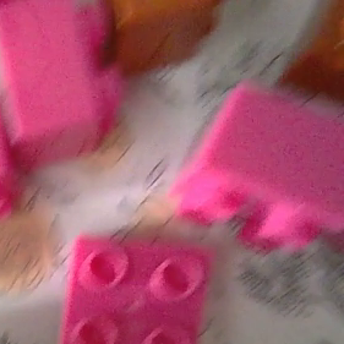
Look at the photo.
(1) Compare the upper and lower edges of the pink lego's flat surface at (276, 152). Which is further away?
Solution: upper
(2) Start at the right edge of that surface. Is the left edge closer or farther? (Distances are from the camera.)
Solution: closer
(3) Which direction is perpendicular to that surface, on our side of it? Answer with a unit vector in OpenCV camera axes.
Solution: [0.16, -0.23, -0.96]
